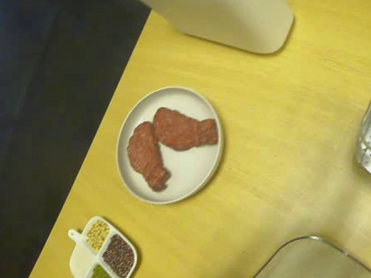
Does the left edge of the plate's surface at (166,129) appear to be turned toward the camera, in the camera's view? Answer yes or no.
No.
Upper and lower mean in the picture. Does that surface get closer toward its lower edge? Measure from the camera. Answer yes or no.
Yes.
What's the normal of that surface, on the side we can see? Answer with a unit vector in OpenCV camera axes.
x=-0.49, y=-0.27, z=-0.83
